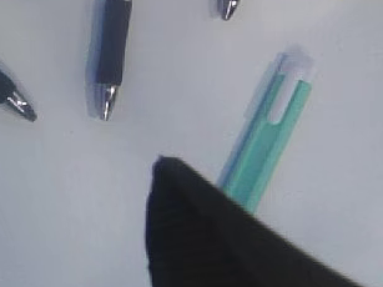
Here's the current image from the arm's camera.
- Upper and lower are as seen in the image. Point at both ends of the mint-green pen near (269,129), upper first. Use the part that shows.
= (302,52) and (237,206)
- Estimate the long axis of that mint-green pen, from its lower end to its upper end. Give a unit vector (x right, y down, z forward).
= [0.40, -0.91, 0.13]
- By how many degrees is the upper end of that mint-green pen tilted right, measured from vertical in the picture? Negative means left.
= 23
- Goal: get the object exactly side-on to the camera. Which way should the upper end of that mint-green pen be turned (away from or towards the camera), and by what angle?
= turn it towards the camera by 11 degrees
